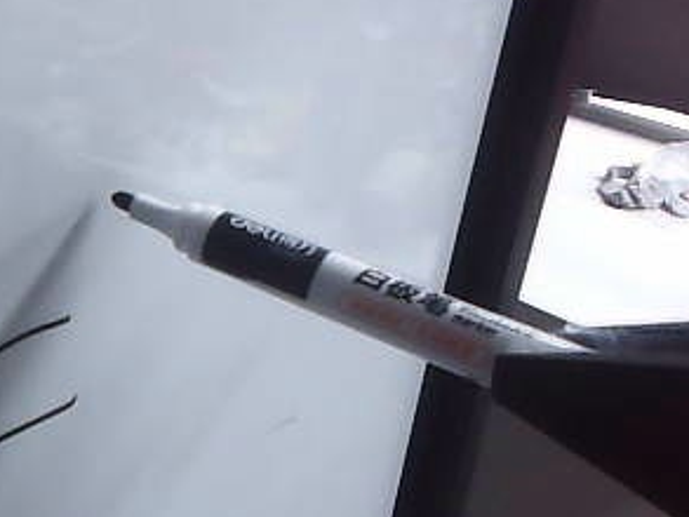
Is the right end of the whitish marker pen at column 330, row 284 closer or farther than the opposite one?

closer

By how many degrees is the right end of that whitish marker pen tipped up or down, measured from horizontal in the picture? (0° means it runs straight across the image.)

22 deg down

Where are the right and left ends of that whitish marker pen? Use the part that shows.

column 568, row 379 and column 113, row 197

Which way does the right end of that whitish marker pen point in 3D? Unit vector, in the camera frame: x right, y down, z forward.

[0.89, 0.35, -0.28]

